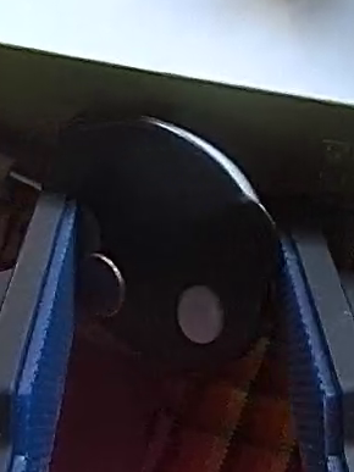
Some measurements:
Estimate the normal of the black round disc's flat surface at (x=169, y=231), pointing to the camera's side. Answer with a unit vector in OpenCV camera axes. x=-0.43, y=0.20, z=-0.88
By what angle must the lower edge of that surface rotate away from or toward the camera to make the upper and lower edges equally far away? Turn it toward the camera by 13 degrees
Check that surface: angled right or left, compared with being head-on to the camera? Left
